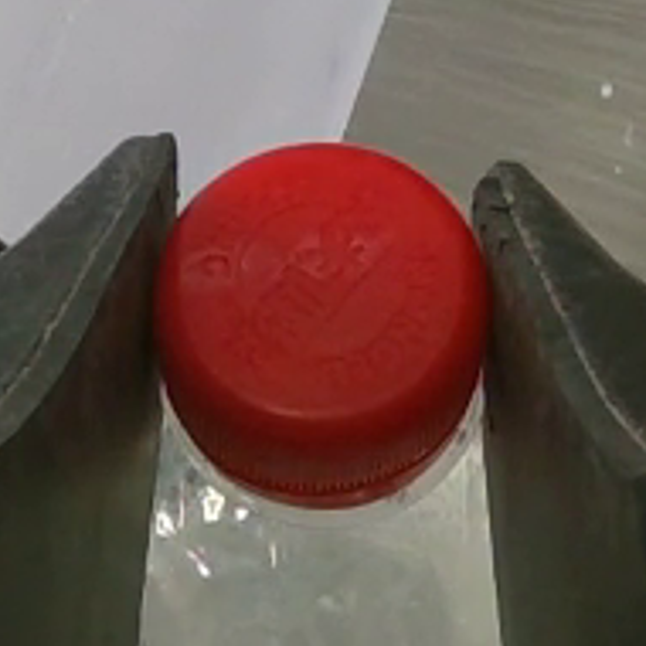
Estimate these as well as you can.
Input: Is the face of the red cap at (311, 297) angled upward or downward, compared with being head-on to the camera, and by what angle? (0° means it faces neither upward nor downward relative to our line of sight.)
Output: 24 deg up
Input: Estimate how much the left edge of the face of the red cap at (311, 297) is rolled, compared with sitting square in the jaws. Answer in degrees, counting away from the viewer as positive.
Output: 3
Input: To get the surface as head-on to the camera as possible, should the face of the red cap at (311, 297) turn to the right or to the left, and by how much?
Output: turn it 5 deg right
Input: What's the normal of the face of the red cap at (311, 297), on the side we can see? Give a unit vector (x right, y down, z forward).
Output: x=-0.07, y=-0.40, z=-0.92
